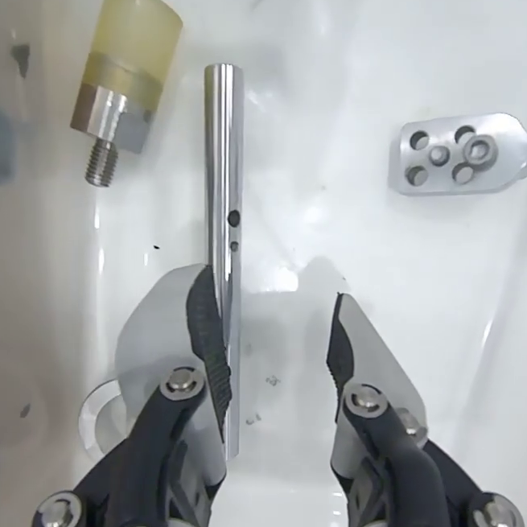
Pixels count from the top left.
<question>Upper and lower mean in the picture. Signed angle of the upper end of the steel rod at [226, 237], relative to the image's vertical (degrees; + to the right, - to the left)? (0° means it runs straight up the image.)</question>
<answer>-2</answer>
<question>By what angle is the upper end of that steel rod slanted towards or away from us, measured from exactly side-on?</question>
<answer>Towards by 7°.</answer>
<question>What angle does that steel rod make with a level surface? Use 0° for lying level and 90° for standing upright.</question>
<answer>3°.</answer>
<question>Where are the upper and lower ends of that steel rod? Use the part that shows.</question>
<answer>[220, 63] and [232, 391]</answer>
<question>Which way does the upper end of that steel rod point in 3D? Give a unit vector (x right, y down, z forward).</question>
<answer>[-0.01, -0.99, -0.17]</answer>
